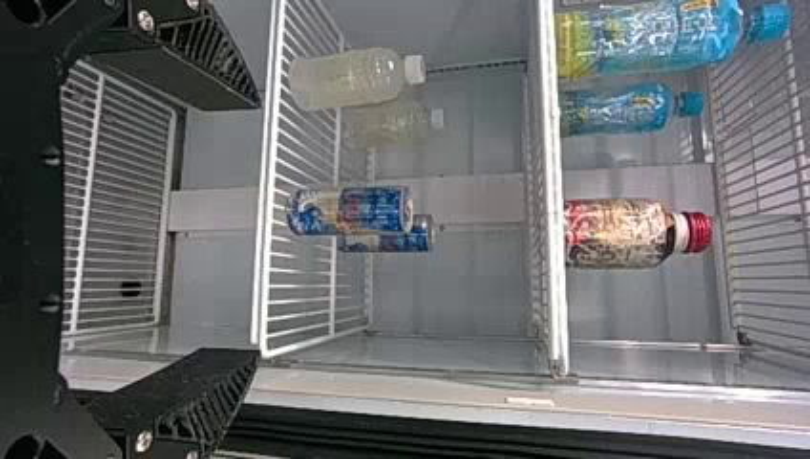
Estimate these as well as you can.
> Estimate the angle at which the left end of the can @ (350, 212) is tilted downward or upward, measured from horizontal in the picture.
3 deg down
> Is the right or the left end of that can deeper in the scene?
left
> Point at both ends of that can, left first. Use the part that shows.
(288, 215) and (410, 209)
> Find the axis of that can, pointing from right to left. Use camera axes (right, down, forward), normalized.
[-0.98, 0.04, 0.17]
